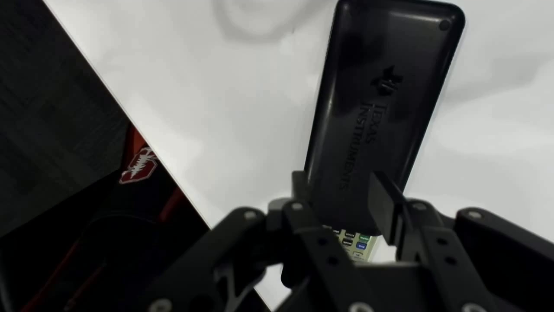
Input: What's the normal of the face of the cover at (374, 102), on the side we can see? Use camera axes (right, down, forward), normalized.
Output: (-0.19, 0.48, -0.86)
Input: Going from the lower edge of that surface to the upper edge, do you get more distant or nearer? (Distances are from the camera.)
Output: nearer
